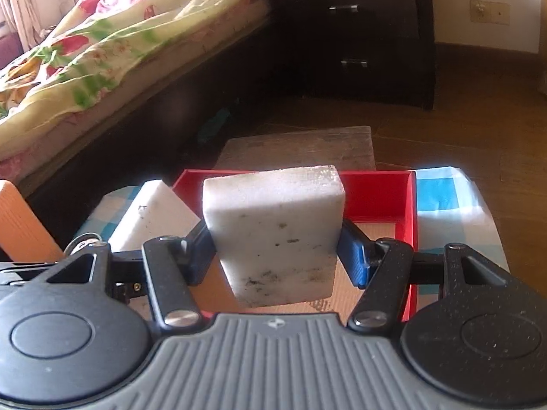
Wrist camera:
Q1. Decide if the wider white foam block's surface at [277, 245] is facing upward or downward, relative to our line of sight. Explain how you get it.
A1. Normal (right, down, forward): (0.06, 0.63, -0.77)
Result: down

